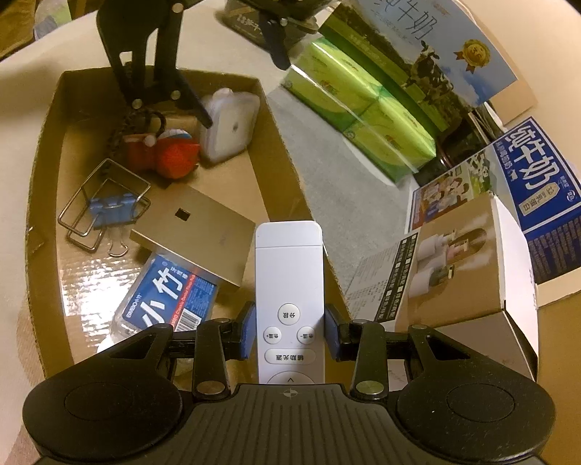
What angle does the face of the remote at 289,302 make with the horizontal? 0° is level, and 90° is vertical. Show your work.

Normal (right, down, forward): (-0.07, -0.23, -0.97)
Up: (0.51, -0.39, -0.77)
Result: 37 deg

